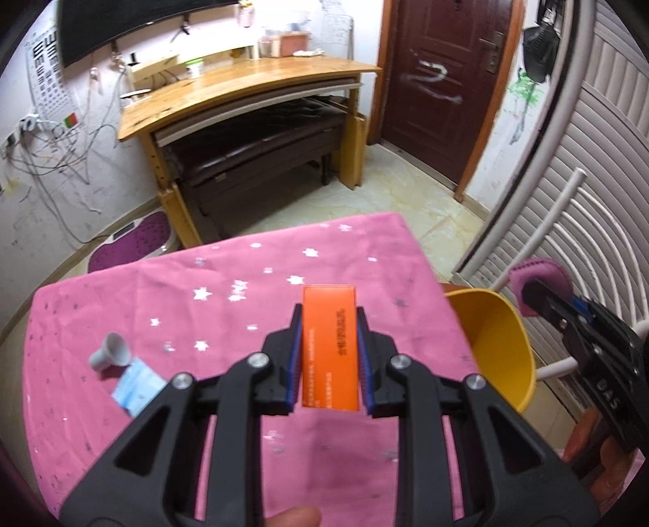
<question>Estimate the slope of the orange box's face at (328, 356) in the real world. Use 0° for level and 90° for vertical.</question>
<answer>12 degrees</answer>
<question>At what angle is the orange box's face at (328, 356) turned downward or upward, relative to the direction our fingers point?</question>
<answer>up by 41 degrees</answer>
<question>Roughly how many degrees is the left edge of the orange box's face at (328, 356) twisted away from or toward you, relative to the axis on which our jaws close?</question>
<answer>away by 3 degrees</answer>
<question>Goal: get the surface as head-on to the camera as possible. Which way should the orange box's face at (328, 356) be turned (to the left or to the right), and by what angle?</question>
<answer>turn it right by 2 degrees</answer>
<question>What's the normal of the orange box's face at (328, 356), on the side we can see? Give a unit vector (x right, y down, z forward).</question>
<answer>x=-0.05, y=-0.40, z=-0.91</answer>
